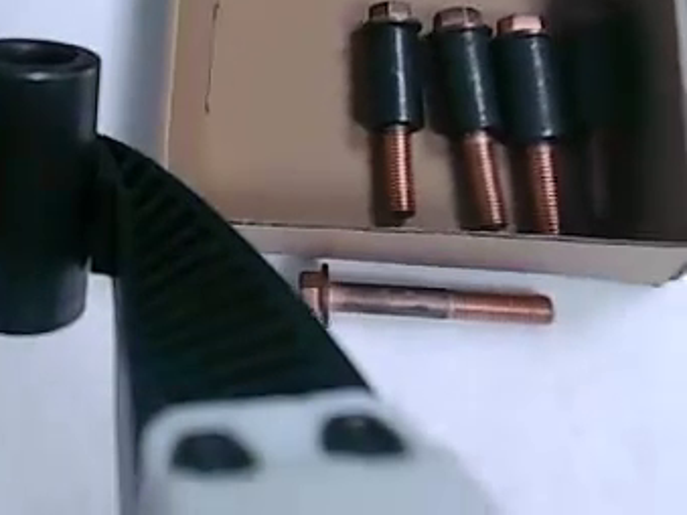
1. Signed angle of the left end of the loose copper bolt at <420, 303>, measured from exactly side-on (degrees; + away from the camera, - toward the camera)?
2
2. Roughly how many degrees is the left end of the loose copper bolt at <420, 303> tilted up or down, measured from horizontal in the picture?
up by 4°
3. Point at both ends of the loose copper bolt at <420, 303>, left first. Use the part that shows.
<298, 294> and <553, 312>
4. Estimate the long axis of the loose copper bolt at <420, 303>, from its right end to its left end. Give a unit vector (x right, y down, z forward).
(-0.99, -0.01, 0.11)
